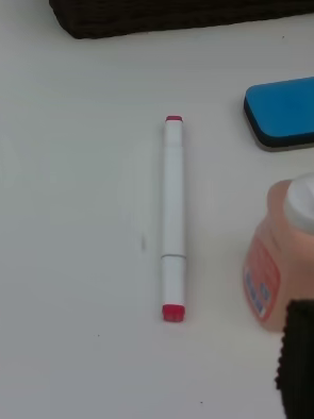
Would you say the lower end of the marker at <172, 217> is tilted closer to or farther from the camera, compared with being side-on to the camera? Closer to the camera.
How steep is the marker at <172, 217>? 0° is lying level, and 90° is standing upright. 1°.
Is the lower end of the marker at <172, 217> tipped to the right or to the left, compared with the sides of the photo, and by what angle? 0°.
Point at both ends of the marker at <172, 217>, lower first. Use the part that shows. <172, 322> and <173, 116>
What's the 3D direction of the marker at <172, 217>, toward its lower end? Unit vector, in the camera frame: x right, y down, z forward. [-0.02, 0.81, -0.59]
